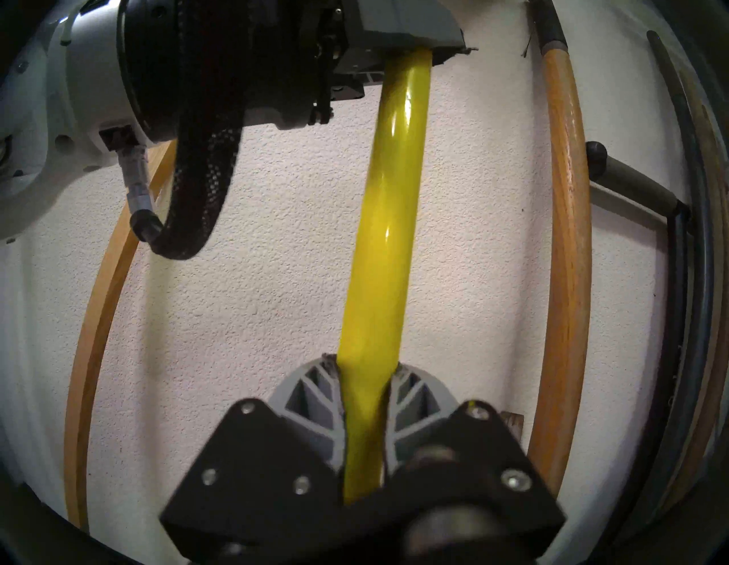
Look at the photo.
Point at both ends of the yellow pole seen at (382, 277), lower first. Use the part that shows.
(352, 502) and (408, 47)
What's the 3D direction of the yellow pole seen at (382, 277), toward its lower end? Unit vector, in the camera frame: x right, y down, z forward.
(-0.13, 0.99, -0.04)
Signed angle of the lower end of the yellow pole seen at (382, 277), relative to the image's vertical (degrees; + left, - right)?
7
